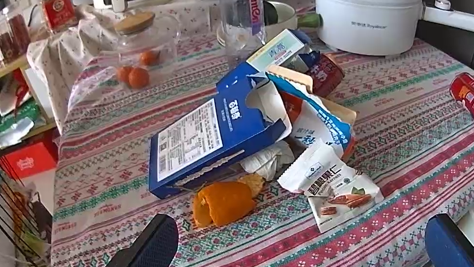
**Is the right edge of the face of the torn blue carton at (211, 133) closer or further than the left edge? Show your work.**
Normal (right, down, forward): x=-0.48, y=-0.53, z=-0.70
Result: Closer

